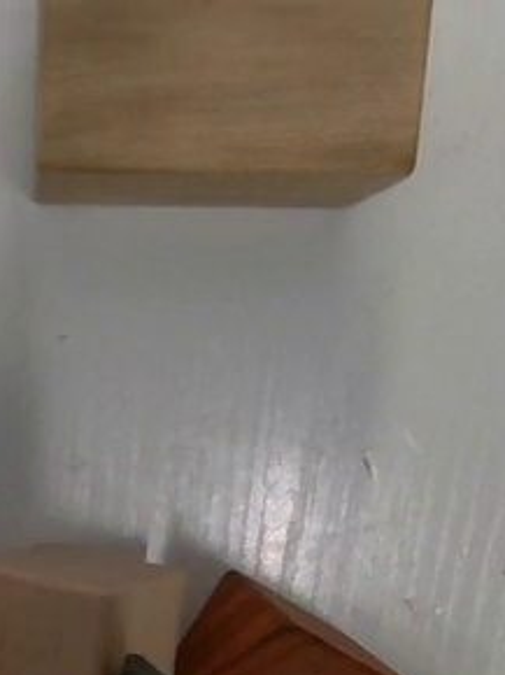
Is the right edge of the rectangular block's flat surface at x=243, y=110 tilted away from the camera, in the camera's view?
yep
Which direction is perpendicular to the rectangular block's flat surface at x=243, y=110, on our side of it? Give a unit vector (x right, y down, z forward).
(0.24, 0.03, -0.97)
